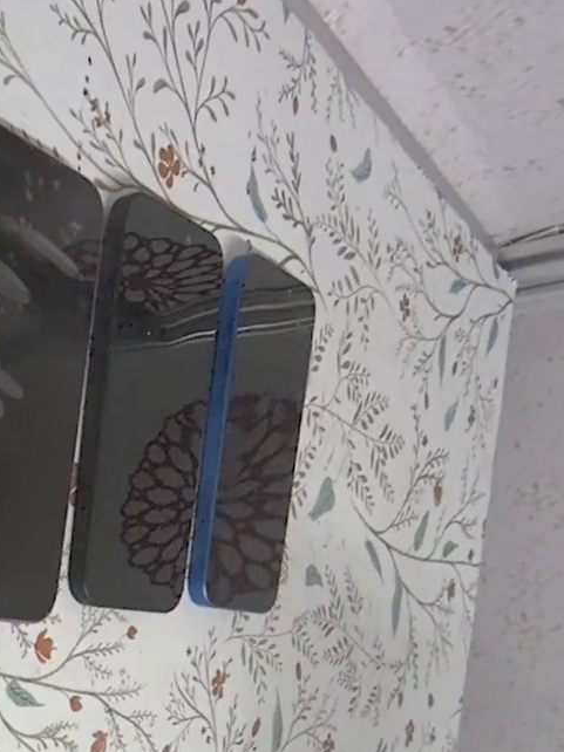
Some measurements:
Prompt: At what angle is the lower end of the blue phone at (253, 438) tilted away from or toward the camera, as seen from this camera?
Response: 12° toward

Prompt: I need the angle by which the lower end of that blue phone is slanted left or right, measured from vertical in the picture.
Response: 8° left

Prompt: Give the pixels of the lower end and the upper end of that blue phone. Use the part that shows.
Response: (228, 609) and (280, 250)

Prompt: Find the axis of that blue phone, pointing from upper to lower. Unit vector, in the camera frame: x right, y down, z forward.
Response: x=-0.06, y=0.96, z=-0.26

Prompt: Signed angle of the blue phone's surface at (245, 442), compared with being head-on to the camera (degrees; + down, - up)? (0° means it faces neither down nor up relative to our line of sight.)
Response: -2

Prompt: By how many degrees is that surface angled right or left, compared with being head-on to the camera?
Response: 64° right

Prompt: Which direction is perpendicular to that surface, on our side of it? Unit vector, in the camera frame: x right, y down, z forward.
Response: x=0.91, y=-0.05, z=-0.42

